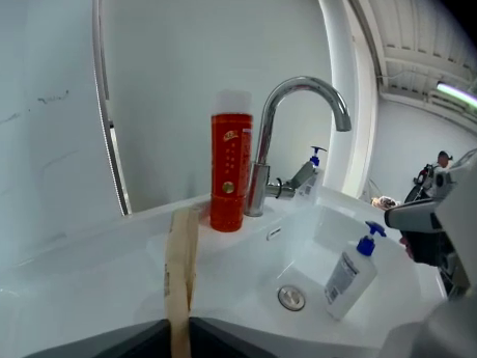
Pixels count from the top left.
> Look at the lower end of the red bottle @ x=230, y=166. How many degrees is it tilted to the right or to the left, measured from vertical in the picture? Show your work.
Ends: lower x=224, y=232; upper x=231, y=91
Result: 3 degrees left
